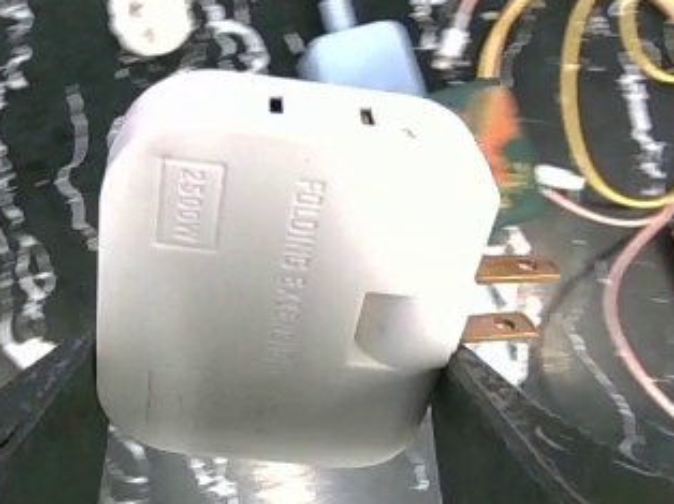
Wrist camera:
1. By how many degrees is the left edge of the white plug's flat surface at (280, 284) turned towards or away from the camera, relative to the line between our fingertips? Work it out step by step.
Normal (right, down, forward): [0.05, 0.59, -0.81]
Line between the fingertips: [1.00, 0.01, 0.06]
Result: Towards the camera by 1 deg
